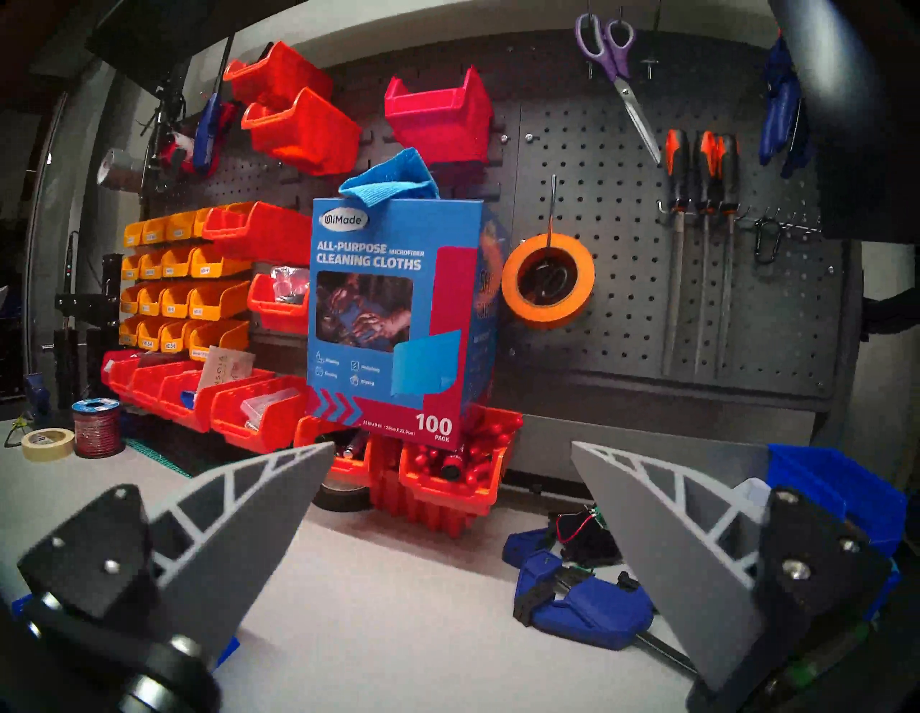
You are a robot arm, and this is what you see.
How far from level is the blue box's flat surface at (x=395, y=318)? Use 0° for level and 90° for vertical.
87°

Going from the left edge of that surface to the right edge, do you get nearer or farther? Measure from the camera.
nearer

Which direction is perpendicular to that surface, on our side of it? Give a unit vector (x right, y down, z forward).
[-0.26, 0.15, -0.95]

